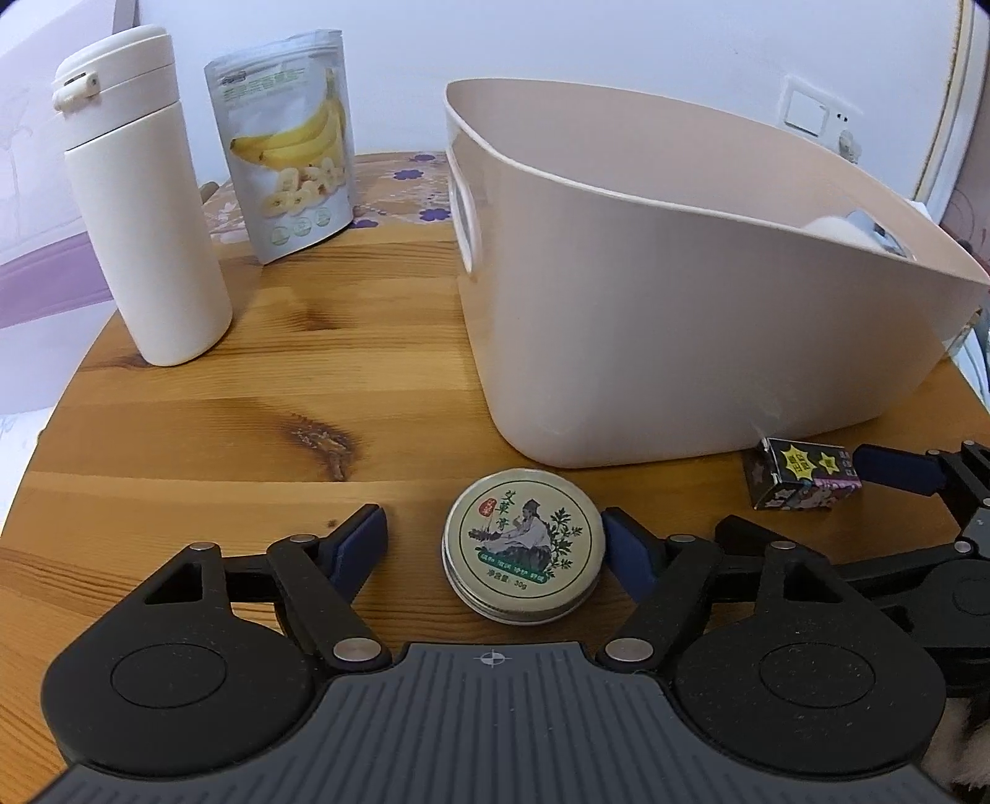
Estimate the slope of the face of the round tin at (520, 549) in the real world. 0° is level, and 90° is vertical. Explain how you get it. Normal (right, down, forward): (-0.01, -0.58, -0.82)
Up: (0.06, -0.67, -0.74)
Result: 8 degrees
